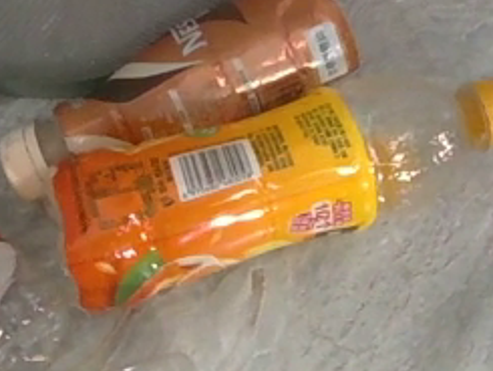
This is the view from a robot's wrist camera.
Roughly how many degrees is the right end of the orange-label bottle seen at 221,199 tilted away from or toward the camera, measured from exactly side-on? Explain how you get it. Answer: Ends: right 367,149; left 65,253
Axis, left to right (right, down, forward): x=0.94, y=-0.31, z=0.15
Result: Away by 7°
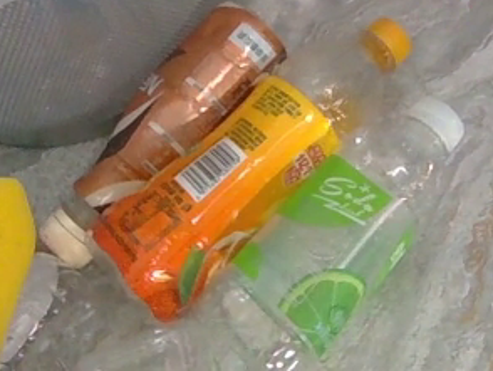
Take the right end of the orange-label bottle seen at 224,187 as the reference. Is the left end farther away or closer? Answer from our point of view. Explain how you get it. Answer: Ends: left 126,282; right 312,102
Axis, right to left (right, down, forward): x=-0.72, y=0.68, z=-0.16
Result: Closer
